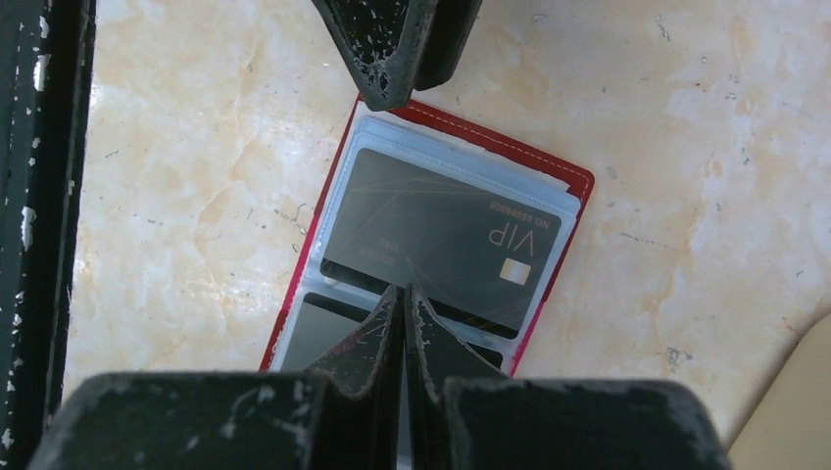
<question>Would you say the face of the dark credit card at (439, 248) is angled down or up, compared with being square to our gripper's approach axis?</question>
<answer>Up</answer>
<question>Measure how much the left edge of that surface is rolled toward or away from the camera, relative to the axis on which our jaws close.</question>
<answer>0°</answer>
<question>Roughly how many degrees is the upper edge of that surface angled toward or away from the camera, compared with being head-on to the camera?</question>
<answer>6° toward</answer>
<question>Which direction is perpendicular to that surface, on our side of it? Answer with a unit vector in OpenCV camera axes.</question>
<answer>[0.00, 0.08, -1.00]</answer>
